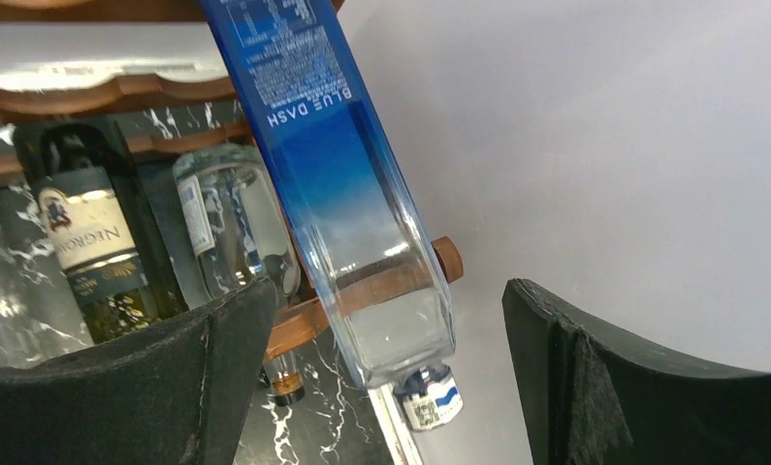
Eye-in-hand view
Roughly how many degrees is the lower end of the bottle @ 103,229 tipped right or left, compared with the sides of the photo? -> right by 22 deg
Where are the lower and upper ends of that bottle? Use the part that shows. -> 143,328 and 59,120
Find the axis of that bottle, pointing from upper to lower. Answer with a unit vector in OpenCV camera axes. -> [0.34, 0.94, 0.04]
